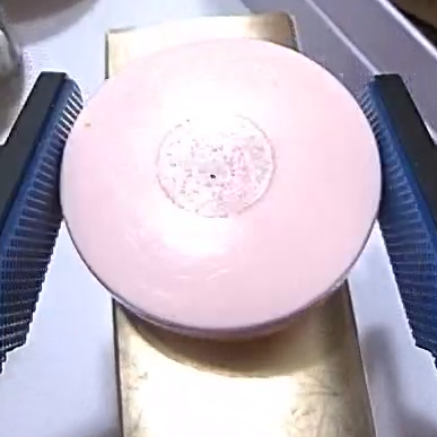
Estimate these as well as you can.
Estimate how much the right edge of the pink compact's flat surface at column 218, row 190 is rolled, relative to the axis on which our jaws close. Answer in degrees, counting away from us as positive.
-4

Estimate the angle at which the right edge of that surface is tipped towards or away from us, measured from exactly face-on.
4° towards.

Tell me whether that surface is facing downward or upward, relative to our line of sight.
Up.

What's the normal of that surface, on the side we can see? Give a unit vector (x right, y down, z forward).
x=-0.07, y=-0.27, z=-0.96

